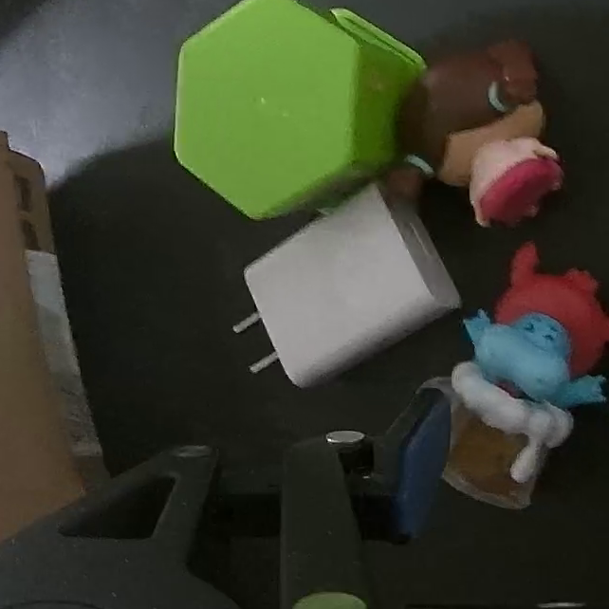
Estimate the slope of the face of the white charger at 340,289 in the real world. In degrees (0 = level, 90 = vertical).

3°

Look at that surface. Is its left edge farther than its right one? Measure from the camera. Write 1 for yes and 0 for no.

1

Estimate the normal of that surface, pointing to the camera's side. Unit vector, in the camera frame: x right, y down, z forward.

(-0.53, 0.01, -0.85)

